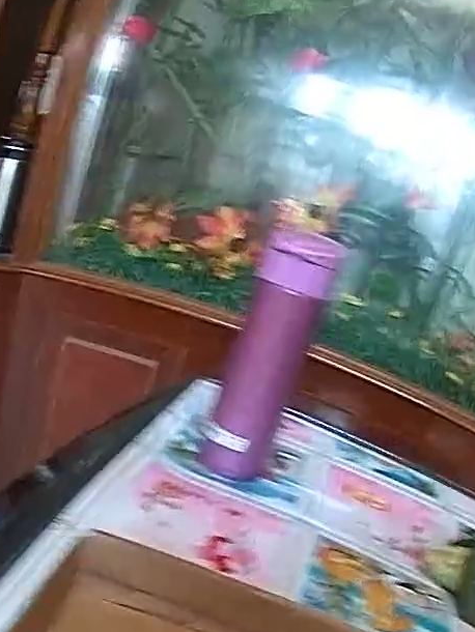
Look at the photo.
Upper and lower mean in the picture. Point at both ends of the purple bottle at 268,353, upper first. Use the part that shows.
311,232 and 224,477
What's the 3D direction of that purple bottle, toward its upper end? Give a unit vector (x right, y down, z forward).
[0.30, -0.94, -0.17]
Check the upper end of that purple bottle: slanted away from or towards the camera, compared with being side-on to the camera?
towards the camera
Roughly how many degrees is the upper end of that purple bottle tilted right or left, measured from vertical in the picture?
right by 19 degrees
